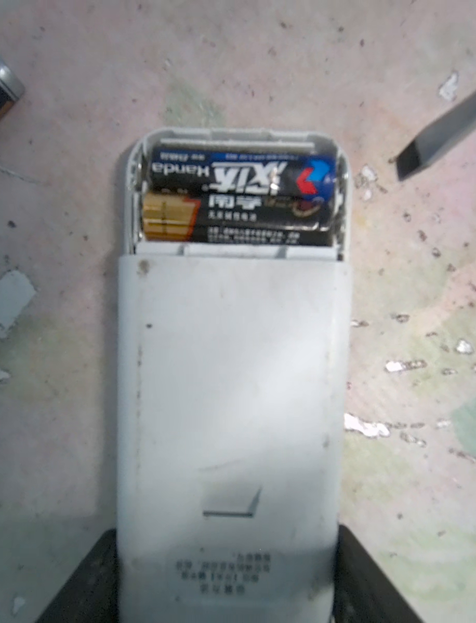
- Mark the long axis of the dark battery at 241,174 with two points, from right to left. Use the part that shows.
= 336,179 and 147,170
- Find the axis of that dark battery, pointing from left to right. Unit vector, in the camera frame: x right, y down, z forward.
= (1.00, 0.06, -0.01)
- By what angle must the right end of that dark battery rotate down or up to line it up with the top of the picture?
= Turn it 3° up.
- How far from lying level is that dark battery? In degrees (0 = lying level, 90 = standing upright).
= 4°.
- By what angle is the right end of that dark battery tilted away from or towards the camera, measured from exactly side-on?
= 1° towards.
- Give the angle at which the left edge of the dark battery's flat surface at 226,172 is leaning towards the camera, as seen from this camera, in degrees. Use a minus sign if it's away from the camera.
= -2
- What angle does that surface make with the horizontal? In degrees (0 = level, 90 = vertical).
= 4°.
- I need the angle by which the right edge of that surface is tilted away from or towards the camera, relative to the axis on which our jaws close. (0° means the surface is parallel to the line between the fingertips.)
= 3° towards.
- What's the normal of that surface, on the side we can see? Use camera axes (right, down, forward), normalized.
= (0.00, -0.05, -1.00)
